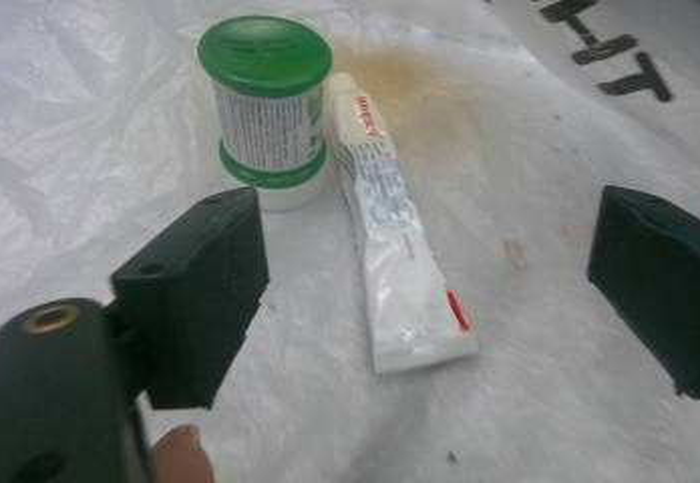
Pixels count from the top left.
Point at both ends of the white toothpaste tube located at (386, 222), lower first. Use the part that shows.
(430, 366) and (341, 72)
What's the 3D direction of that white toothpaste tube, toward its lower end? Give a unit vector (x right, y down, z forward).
x=0.21, y=0.86, z=-0.47
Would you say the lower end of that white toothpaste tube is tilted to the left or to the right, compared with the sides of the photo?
To the right
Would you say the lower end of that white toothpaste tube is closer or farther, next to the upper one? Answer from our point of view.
Closer
